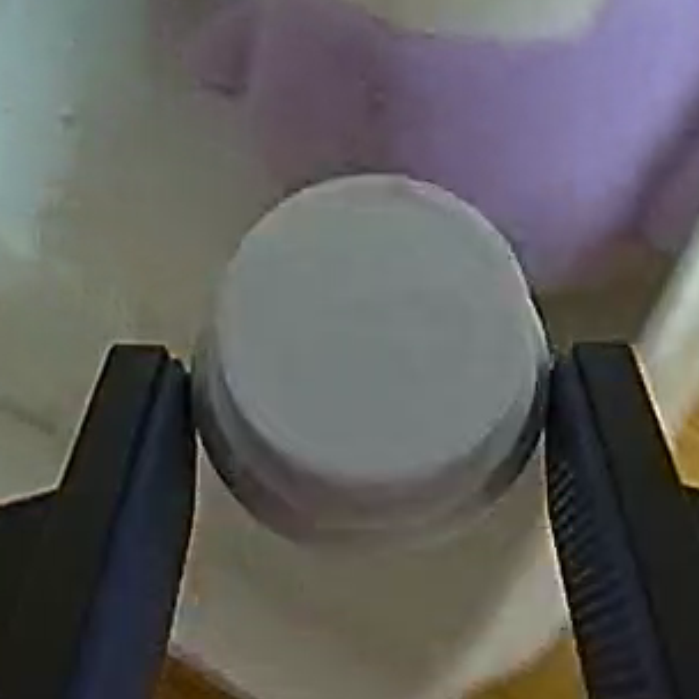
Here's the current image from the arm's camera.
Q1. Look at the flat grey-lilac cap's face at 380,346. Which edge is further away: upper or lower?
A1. upper

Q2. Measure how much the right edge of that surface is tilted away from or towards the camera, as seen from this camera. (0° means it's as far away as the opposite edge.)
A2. 0°

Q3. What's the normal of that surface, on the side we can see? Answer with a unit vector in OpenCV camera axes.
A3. (-0.02, -0.21, -0.98)

